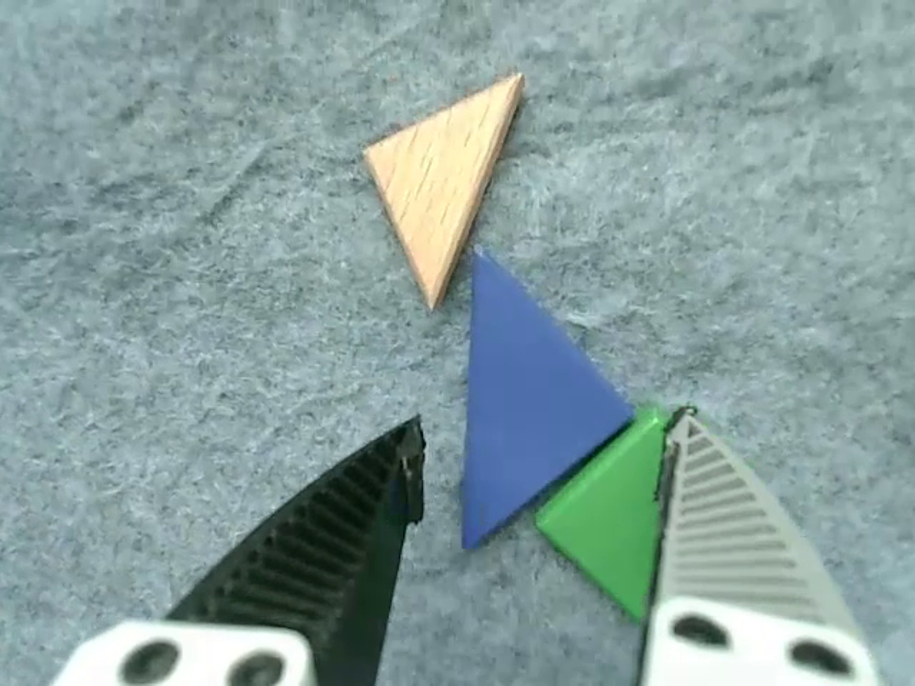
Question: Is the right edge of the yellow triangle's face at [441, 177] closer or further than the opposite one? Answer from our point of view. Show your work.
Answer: Normal (right, down, forward): x=-0.13, y=0.13, z=-0.98
Result: Closer

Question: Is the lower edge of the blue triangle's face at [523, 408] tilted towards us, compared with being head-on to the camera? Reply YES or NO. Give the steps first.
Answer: Normal (right, down, forward): x=-0.12, y=0.16, z=-0.98
Result: NO

